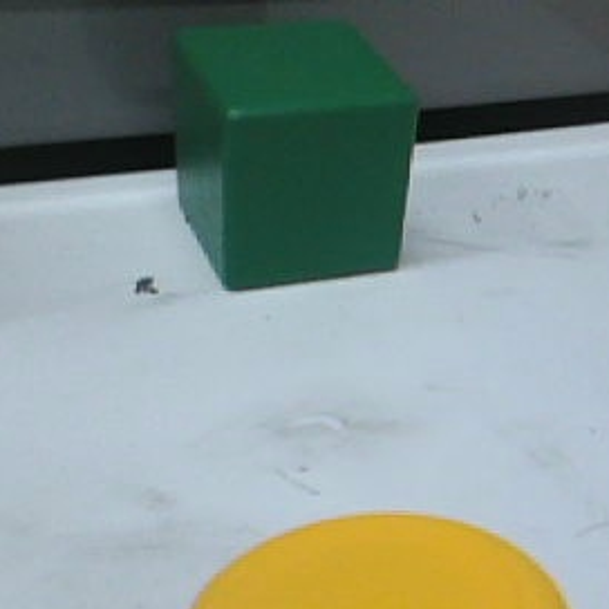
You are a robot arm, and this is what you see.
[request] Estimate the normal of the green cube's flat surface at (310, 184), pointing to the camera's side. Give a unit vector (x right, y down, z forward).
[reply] [0.30, 0.55, -0.78]
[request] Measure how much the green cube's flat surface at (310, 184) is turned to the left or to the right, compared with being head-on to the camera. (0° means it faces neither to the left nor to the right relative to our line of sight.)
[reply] 20 degrees right
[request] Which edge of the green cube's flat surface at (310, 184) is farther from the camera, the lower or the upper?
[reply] lower
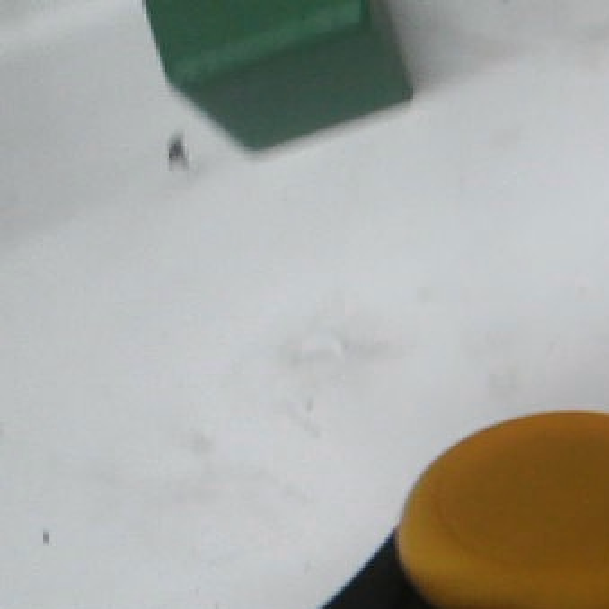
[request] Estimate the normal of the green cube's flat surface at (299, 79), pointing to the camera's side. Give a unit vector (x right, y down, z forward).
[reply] [0.26, 0.93, -0.27]
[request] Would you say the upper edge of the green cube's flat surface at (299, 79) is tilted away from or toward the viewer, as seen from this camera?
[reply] toward
